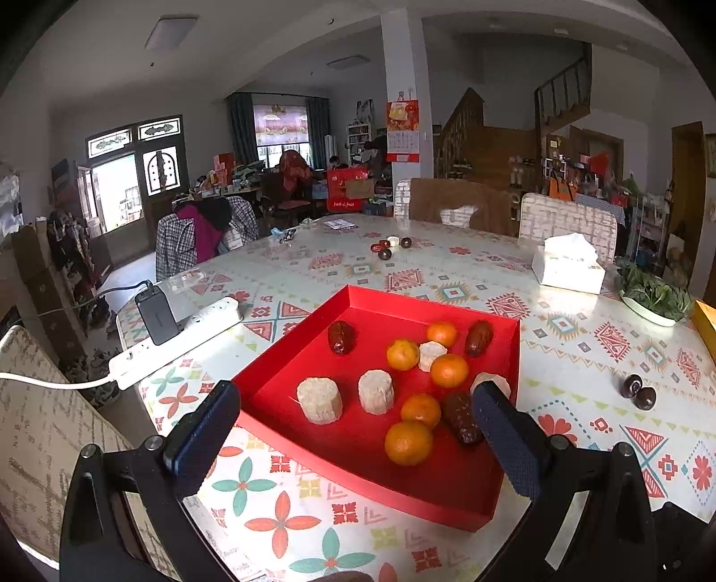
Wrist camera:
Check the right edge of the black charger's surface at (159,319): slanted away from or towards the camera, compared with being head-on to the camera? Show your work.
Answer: Normal (right, down, forward): (0.80, 0.23, -0.56)
Result: Away.
